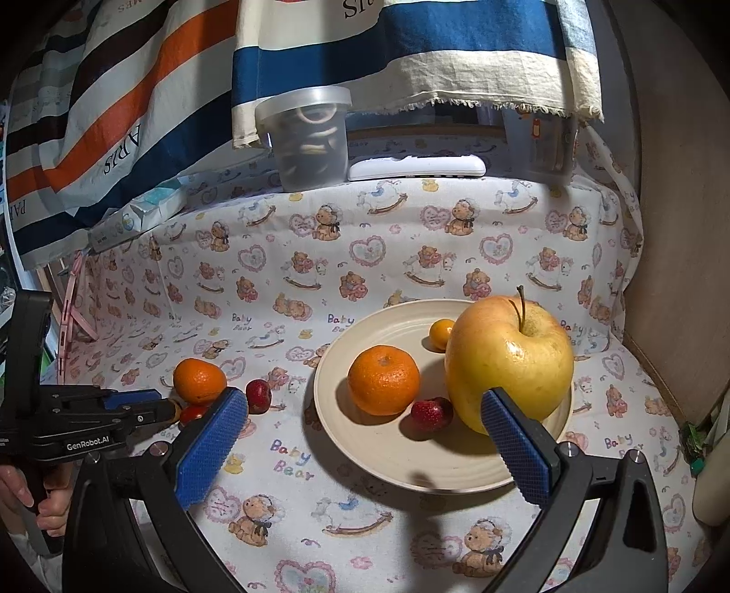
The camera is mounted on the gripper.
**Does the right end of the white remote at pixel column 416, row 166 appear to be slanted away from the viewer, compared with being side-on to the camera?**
no

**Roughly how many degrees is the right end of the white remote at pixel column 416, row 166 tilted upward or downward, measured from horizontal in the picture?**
1 degree up

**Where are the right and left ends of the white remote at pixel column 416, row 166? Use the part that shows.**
column 485, row 168 and column 347, row 170

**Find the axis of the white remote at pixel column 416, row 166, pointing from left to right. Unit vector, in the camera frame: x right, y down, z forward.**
x=0.95, y=0.07, z=-0.31

